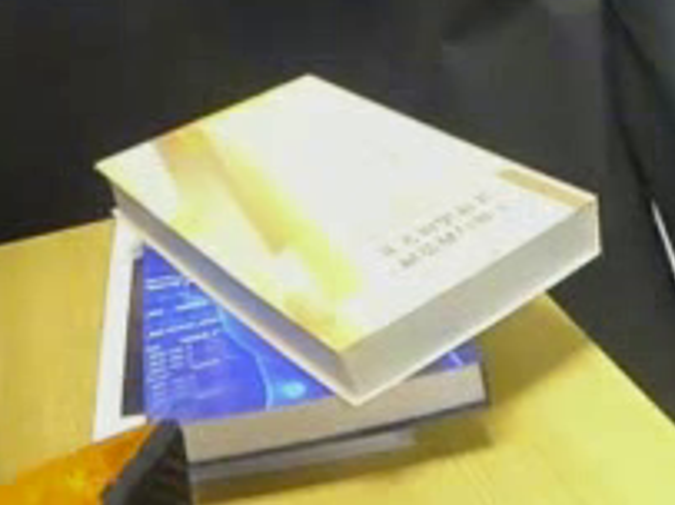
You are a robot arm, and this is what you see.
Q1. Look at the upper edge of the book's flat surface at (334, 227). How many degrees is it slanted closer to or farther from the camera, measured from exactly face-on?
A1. Farther by 53°.

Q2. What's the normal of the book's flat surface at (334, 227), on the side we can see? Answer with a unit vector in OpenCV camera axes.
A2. [-0.23, -0.76, -0.61]

